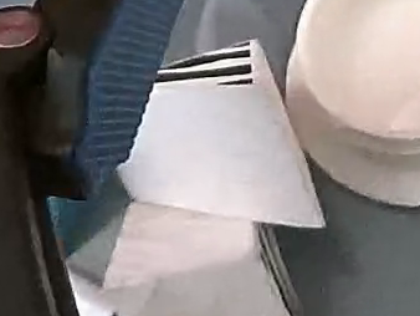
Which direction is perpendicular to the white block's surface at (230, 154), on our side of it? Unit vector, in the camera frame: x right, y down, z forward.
(-0.72, 0.20, -0.66)
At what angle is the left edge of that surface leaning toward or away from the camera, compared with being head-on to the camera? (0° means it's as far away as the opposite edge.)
Away by 46 degrees
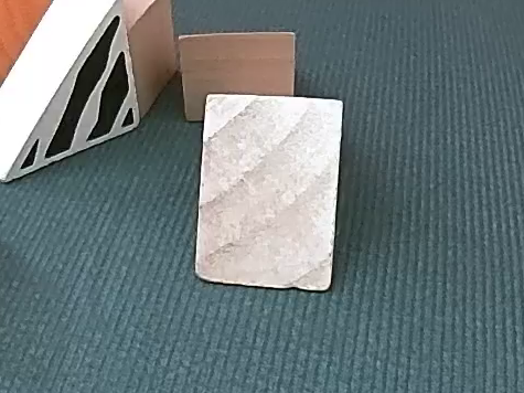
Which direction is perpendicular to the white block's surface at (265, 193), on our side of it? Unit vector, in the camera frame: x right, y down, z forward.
(-0.12, -0.06, -0.99)
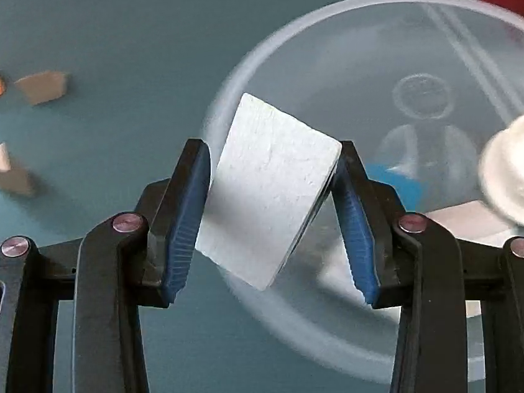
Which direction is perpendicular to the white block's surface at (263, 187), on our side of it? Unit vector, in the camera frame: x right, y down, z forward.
(-0.50, 0.23, -0.83)
